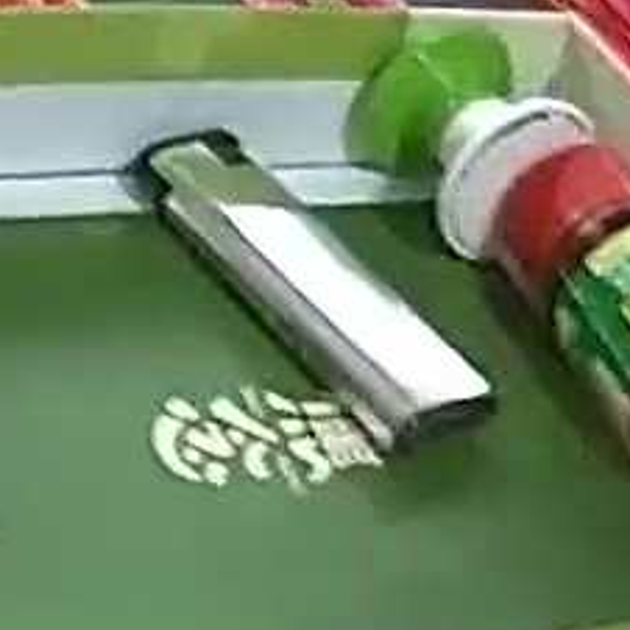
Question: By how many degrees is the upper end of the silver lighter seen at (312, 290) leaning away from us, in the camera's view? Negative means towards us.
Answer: 33

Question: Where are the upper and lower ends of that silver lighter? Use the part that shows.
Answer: (158, 138) and (463, 444)

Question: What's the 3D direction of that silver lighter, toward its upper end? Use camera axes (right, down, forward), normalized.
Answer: [-0.60, -0.60, 0.53]

